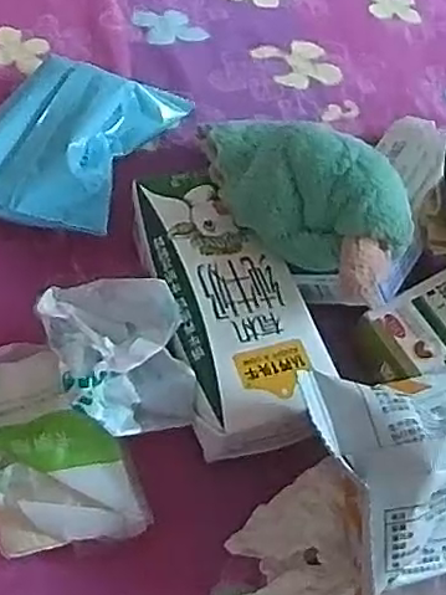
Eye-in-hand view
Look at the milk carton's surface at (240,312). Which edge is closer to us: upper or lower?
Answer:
The lower edge.
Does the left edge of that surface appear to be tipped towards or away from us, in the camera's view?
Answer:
Towards us.
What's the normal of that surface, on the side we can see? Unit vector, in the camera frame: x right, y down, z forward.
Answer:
(0.17, -0.51, -0.84)
